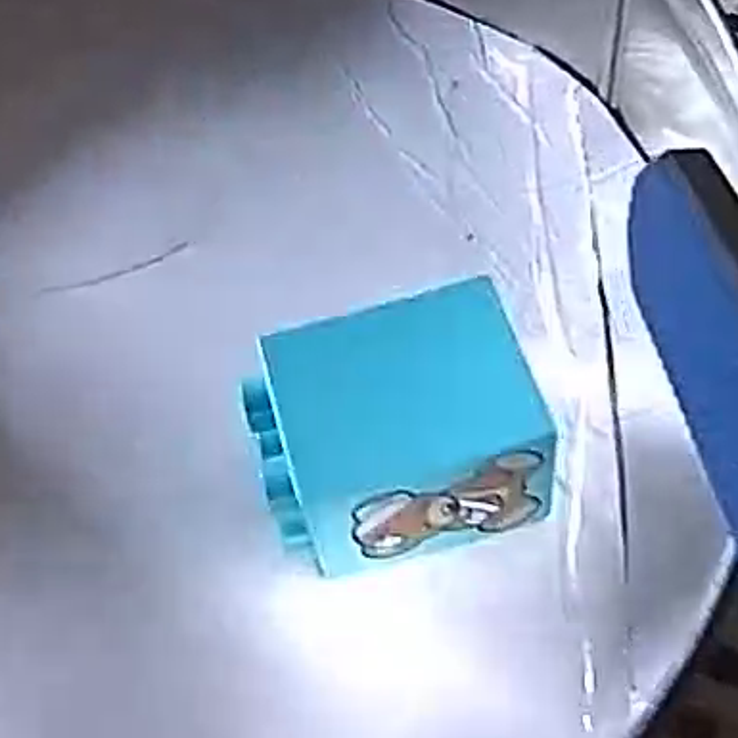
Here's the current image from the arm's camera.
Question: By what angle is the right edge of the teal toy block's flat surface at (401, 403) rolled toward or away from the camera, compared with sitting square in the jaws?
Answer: toward the camera by 8°

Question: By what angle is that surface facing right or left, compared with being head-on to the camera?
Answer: left by 5°

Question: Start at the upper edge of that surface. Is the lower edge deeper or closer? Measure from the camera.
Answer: closer

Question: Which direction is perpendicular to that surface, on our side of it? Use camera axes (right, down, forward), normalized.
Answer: x=-0.09, y=-0.46, z=-0.88

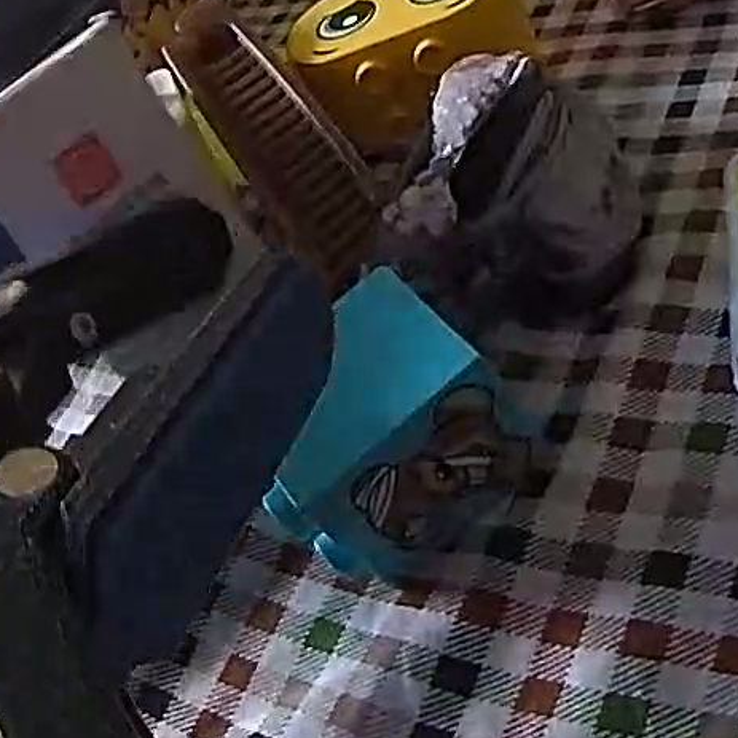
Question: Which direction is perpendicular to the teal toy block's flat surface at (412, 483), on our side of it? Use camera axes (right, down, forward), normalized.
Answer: x=0.45, y=0.50, z=-0.74

